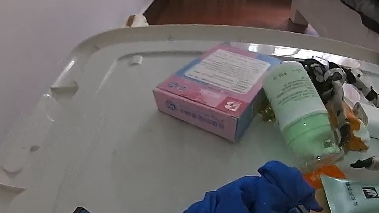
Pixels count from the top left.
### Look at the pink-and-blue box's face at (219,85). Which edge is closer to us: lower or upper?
Lower.

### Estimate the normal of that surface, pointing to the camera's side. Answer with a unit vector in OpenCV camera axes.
x=-0.03, y=-0.79, z=-0.61

